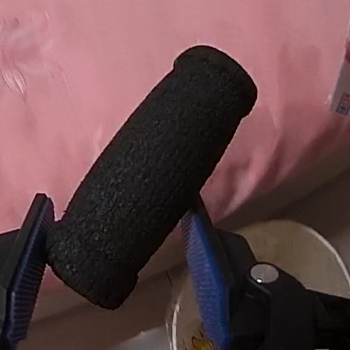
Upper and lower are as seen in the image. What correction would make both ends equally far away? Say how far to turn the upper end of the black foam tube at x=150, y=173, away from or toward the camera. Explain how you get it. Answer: Ends: upper x=229, y=56; lower x=68, y=286
Axis, lower to upper (right, down, forward): [0.53, -0.80, 0.27]
Result: Turn it toward the camera by 16 degrees.
